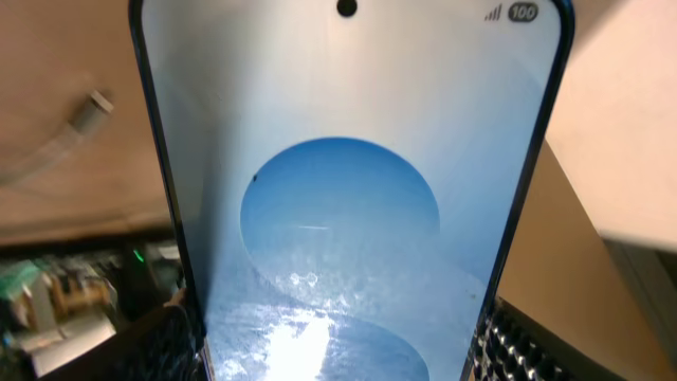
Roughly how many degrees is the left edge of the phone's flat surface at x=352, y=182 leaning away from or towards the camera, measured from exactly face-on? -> 1 degree away
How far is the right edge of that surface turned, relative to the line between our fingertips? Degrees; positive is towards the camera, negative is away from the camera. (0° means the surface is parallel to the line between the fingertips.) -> 2
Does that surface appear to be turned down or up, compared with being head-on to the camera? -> Down
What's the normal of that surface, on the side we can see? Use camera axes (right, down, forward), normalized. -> (-0.05, 0.40, -0.92)
